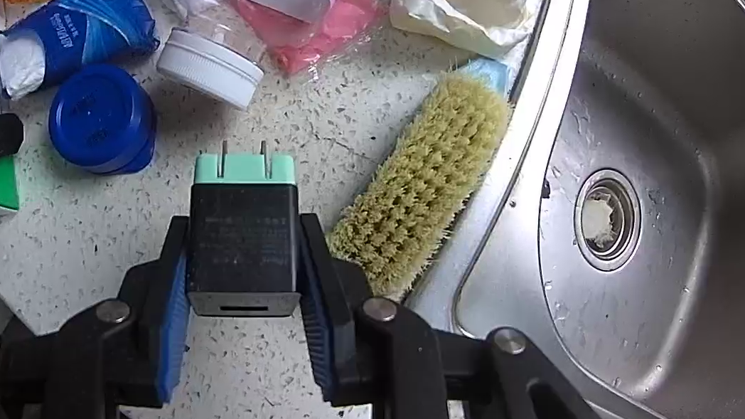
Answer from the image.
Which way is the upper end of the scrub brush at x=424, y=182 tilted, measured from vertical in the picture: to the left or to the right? to the right
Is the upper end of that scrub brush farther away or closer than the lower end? farther away
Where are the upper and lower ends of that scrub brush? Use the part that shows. x=486, y=79 and x=355, y=279
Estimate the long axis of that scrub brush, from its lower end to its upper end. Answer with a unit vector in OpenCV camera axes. (0.58, -0.81, 0.12)
